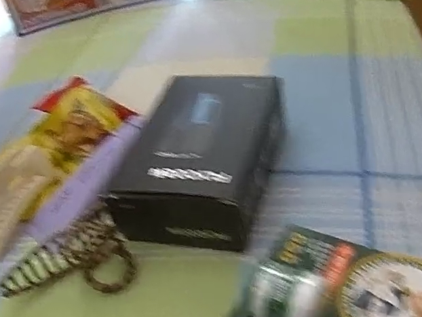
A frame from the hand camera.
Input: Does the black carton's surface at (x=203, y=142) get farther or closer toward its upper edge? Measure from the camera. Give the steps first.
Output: Normal (right, down, forward): x=-0.16, y=-0.76, z=-0.63
Result: farther
